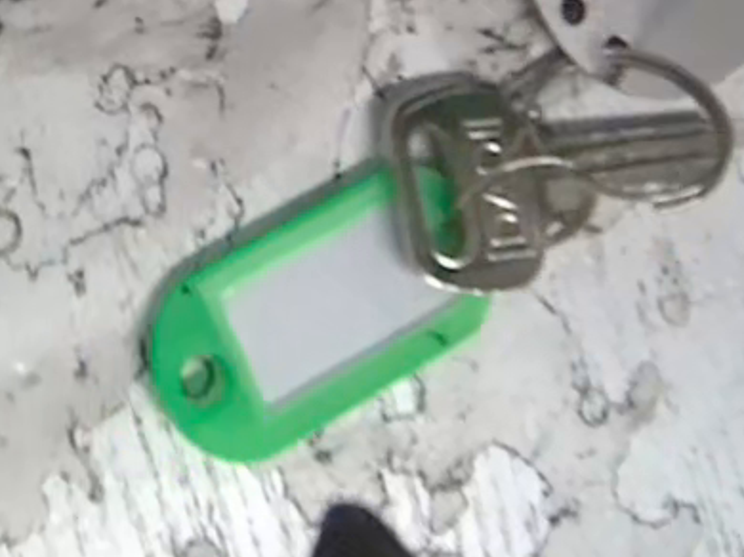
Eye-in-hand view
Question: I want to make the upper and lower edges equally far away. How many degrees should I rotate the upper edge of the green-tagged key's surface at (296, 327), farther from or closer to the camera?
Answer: turn it 14° farther from the camera

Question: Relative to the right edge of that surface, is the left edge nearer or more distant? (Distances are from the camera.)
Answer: nearer

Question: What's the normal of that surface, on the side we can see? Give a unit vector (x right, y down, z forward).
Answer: (0.53, 0.18, -0.83)

